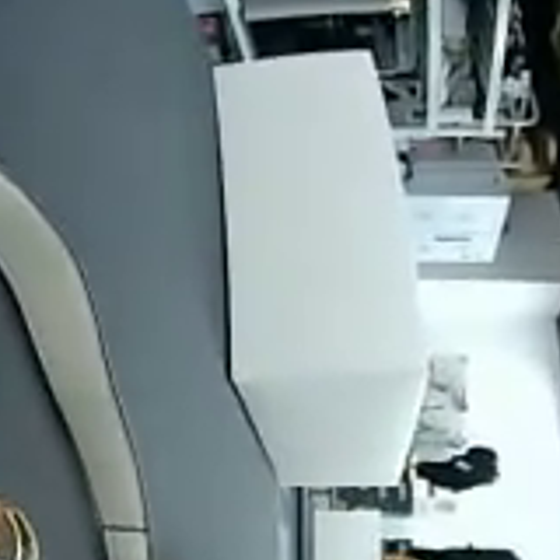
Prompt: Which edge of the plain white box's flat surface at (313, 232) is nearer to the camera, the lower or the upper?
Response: The lower edge.

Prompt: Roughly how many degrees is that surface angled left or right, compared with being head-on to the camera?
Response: 3 degrees left.

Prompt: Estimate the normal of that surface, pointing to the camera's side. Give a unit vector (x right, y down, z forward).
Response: x=-0.09, y=-0.48, z=-0.87

